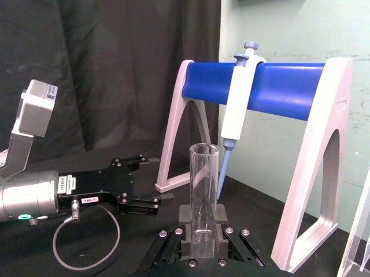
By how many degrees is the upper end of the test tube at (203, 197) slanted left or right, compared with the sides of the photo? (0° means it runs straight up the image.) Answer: Right by 2 degrees
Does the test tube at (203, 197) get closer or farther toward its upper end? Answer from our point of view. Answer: Closer
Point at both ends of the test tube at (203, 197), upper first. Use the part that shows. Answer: (205, 143) and (202, 258)
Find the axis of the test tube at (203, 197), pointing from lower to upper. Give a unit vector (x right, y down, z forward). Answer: [0.00, -0.96, -0.28]
